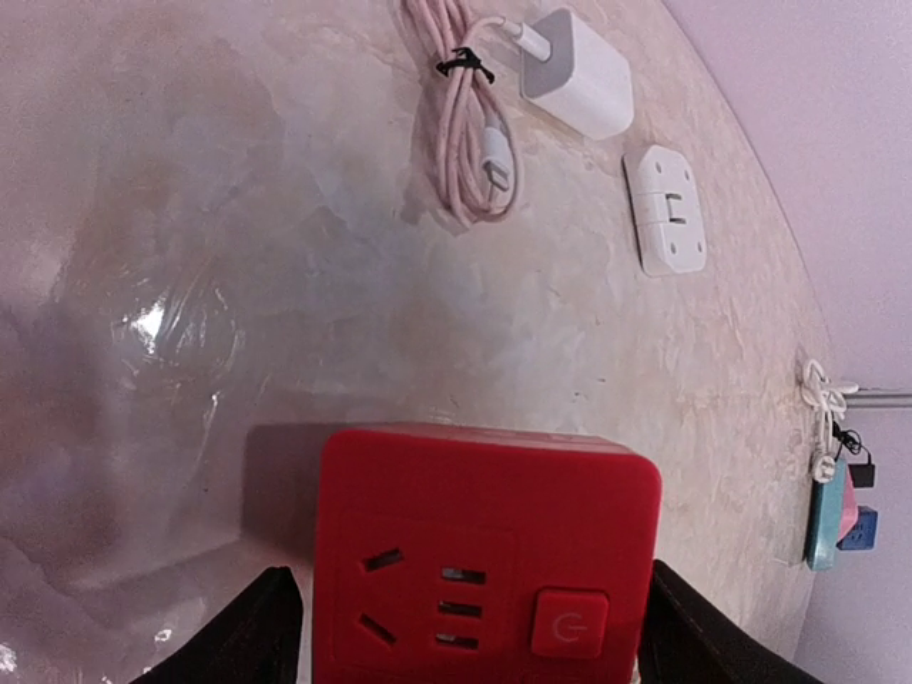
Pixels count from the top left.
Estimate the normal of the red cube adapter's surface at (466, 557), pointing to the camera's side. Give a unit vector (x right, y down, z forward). (-0.09, -0.13, -0.99)
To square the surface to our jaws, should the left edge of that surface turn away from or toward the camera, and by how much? Turn it 5° toward the camera.
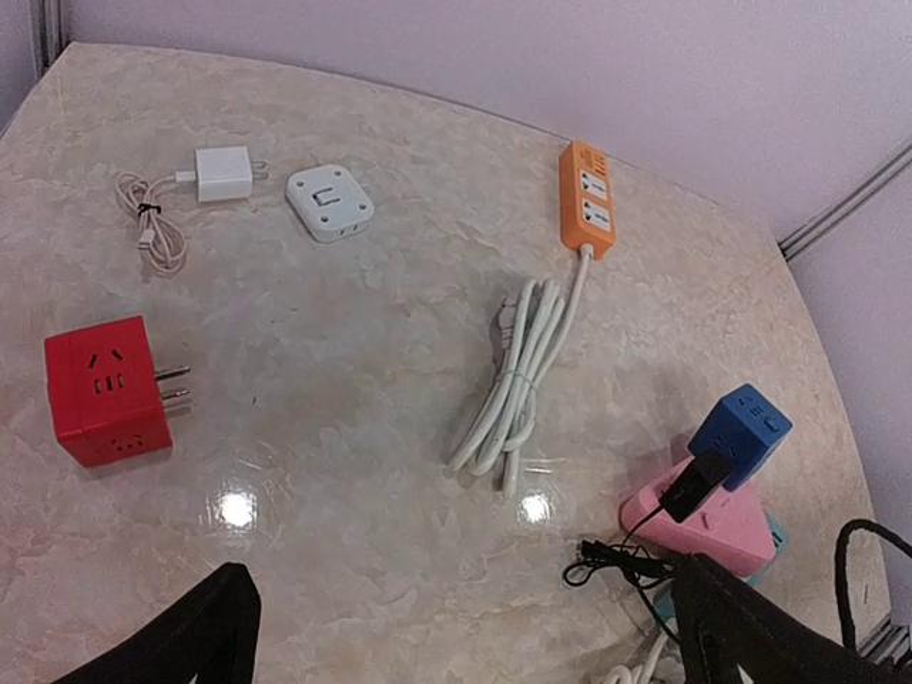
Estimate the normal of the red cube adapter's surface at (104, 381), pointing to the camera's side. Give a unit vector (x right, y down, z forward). (0.40, -0.46, -0.80)
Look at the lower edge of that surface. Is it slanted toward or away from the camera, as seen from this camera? Toward the camera.
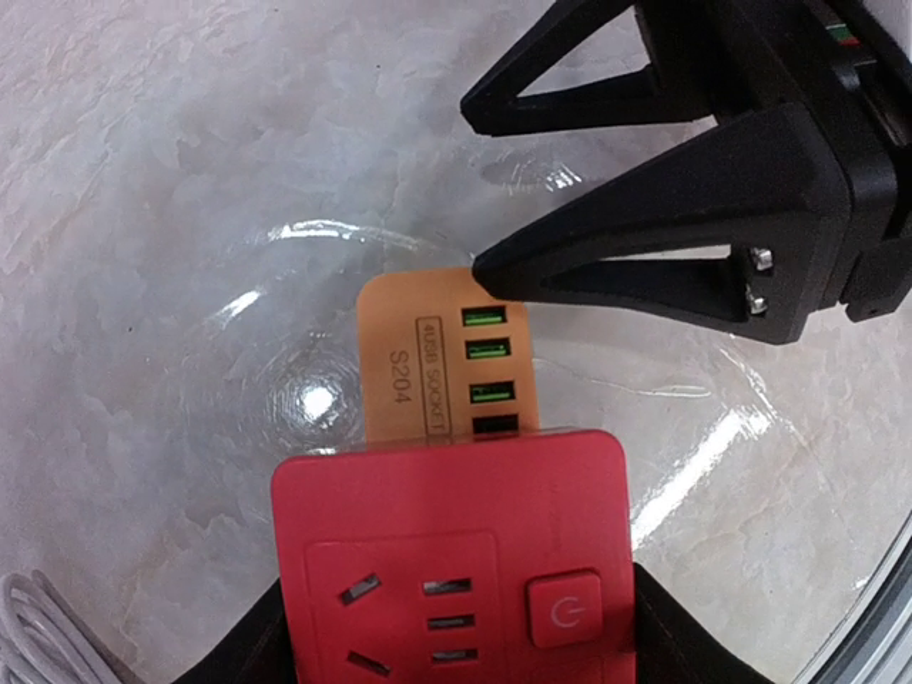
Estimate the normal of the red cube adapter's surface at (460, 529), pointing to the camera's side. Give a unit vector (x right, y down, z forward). (0.03, -0.17, -0.98)
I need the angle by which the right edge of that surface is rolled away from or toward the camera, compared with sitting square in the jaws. 2° away from the camera.
